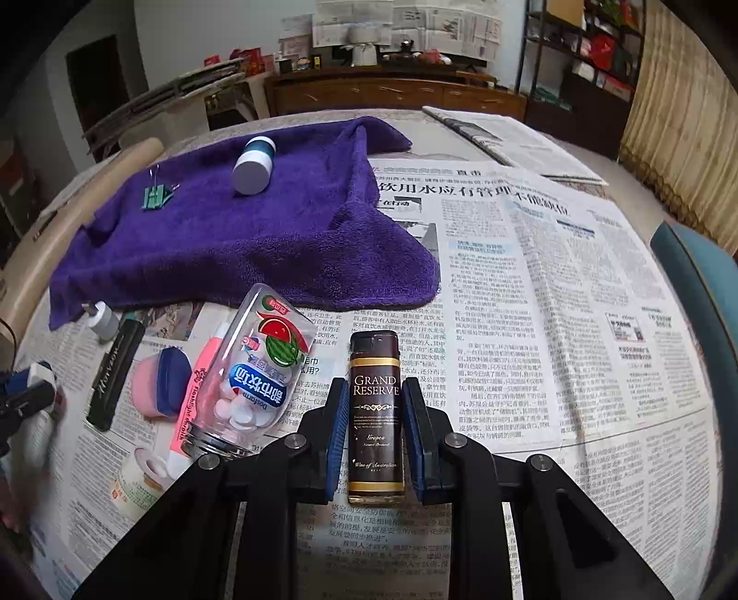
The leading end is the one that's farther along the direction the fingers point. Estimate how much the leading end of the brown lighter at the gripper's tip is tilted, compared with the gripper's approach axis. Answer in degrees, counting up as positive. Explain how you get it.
Ends: upper (372, 330); lower (375, 506)
Axis, lower to upper (right, down, forward): x=-0.01, y=-0.80, z=0.61
Fingers: x=0.02, y=-0.20, z=0.98
Result: 41
